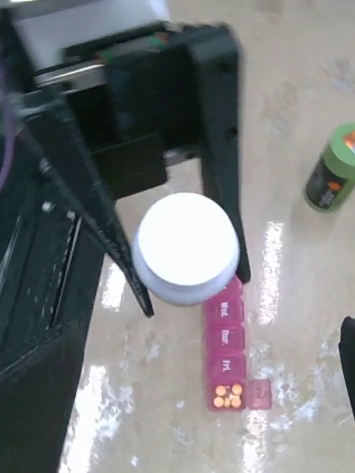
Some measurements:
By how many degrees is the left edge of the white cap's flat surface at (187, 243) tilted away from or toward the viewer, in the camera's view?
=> 1 degree toward
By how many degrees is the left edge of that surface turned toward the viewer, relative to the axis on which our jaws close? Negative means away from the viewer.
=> 5
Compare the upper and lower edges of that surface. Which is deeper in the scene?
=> upper
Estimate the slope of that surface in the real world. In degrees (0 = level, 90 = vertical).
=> 11 degrees
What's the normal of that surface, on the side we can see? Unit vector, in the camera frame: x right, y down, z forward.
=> x=0.00, y=-0.19, z=-0.98
